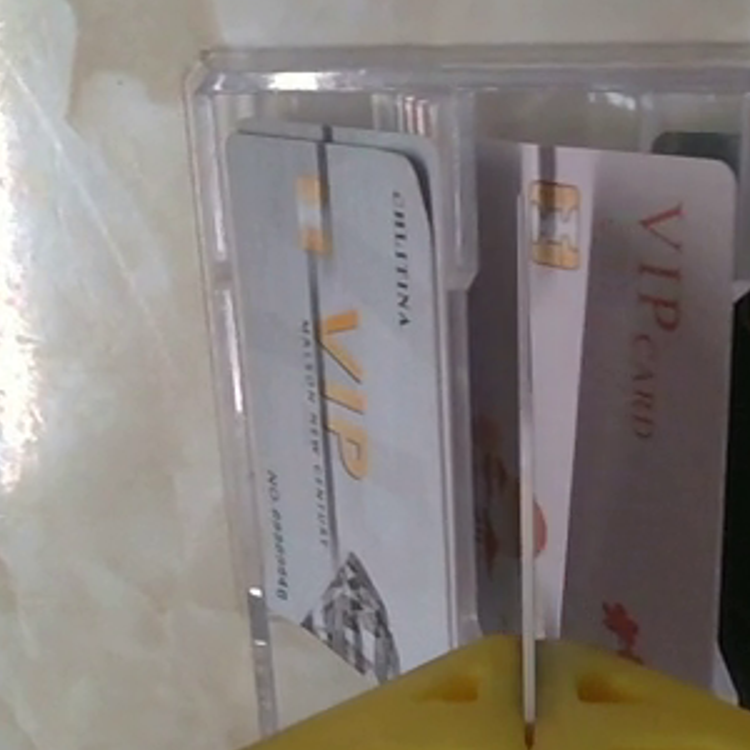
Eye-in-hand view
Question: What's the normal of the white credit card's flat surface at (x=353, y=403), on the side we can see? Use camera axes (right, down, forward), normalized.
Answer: x=-0.83, y=0.23, z=-0.51

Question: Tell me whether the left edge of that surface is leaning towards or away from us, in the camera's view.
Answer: away from us

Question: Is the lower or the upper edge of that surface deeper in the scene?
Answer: the lower edge

